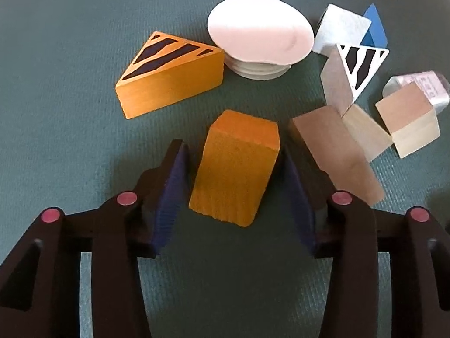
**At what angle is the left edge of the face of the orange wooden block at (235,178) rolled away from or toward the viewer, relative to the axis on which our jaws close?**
11 degrees away from the viewer

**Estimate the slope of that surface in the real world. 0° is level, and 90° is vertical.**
48 degrees

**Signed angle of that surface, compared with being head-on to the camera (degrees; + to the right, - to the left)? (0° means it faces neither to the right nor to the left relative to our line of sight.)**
-11

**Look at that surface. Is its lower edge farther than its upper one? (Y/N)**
Y

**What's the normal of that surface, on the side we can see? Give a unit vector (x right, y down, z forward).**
[-0.21, 0.42, -0.88]

